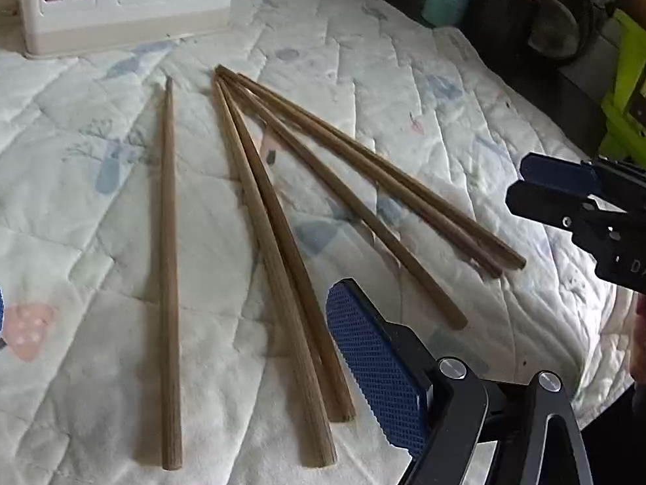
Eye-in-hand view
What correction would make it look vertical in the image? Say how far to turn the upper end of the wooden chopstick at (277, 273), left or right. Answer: turn it 17 deg right
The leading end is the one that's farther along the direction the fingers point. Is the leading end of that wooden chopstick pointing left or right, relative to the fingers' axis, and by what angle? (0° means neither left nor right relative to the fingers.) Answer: 7 deg left
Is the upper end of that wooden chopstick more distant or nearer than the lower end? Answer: more distant
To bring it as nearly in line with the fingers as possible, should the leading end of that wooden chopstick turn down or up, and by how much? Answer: turn it 29 deg down
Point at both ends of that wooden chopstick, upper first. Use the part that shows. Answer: (211, 80) and (328, 465)
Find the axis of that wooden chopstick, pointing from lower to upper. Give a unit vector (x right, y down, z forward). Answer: [-0.34, -0.80, 0.49]
